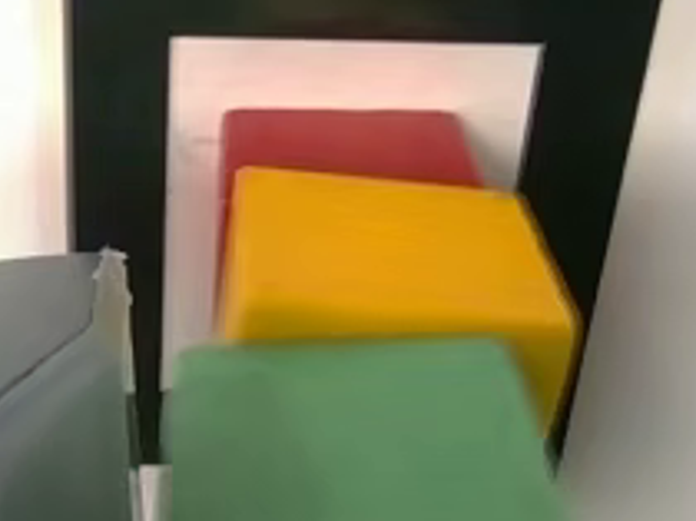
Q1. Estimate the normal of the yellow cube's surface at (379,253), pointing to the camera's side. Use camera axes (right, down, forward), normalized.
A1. [0.12, -0.87, -0.48]

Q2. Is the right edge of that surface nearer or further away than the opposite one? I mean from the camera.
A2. Further away

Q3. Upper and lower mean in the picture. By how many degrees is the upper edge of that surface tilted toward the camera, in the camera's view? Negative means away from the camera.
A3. -62

